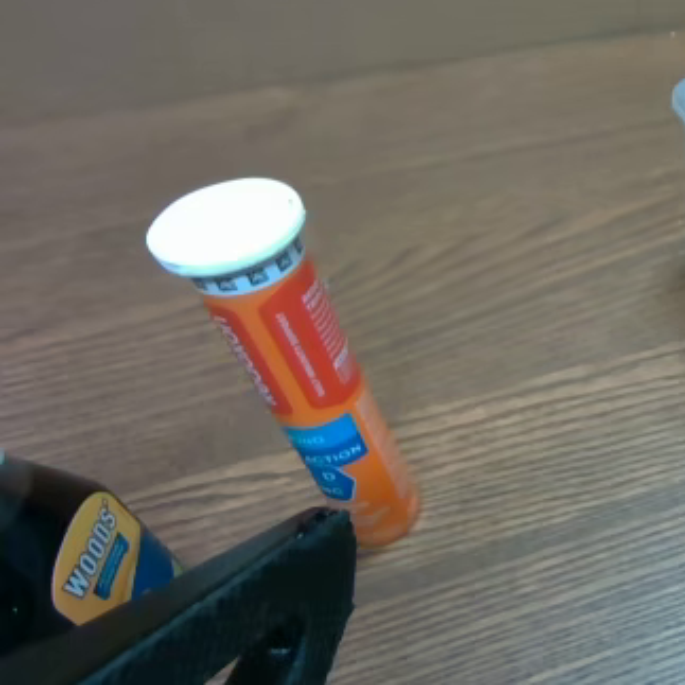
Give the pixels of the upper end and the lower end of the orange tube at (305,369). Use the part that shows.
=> (205,187) and (398,538)
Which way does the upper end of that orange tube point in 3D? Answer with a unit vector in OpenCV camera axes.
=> x=-0.31, y=-0.70, z=-0.64
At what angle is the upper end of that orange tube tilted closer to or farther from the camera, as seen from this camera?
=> 44° closer to the camera
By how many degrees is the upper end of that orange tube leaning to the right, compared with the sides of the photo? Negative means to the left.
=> -29
